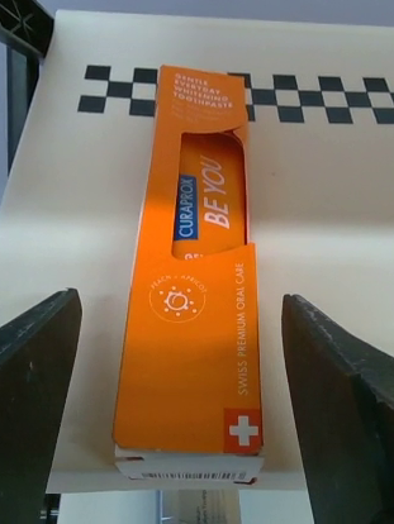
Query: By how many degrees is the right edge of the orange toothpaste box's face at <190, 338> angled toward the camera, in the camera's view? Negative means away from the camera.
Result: -3
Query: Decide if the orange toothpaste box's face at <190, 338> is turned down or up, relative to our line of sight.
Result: up
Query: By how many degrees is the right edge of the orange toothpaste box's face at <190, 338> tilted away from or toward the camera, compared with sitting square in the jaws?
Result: 3° away
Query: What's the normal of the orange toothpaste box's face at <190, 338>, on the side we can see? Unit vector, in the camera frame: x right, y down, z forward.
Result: x=0.06, y=-0.59, z=-0.81
